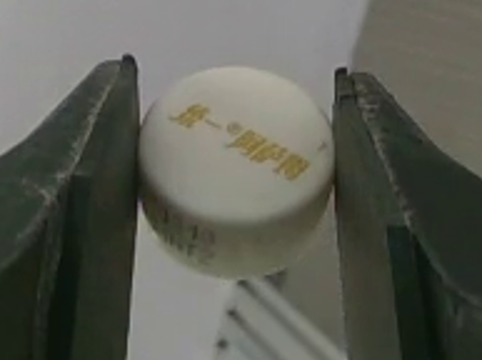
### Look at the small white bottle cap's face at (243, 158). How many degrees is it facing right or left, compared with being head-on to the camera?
3° right.

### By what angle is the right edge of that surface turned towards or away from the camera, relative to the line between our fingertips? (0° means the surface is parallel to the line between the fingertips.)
3° away from the camera.

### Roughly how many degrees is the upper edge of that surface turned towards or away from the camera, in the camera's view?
34° away from the camera.

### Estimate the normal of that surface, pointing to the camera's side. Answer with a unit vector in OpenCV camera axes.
[0.04, -0.55, -0.84]

